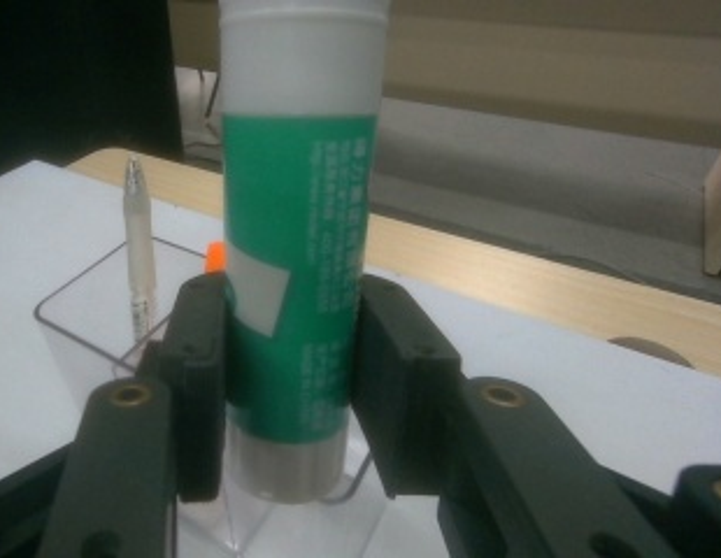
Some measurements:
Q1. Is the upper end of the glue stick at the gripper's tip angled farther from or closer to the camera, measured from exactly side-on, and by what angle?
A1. Closer by 20°

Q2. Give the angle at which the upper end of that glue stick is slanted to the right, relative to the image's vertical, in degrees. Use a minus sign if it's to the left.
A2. 4

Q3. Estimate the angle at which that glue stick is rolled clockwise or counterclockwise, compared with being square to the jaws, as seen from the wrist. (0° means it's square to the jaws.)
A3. CW by 1°

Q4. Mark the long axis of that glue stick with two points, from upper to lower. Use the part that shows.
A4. column 311, row 0 and column 278, row 501

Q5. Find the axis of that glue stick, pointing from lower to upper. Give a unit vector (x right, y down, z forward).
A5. x=0.10, y=-0.94, z=-0.31

